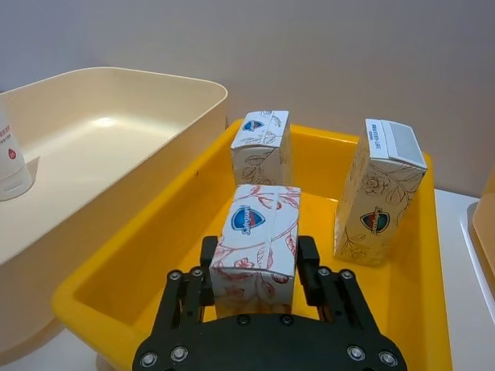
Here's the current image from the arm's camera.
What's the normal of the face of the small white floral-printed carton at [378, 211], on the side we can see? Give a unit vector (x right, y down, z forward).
x=-0.32, y=0.57, z=-0.76
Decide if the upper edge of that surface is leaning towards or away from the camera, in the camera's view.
Towards the camera.
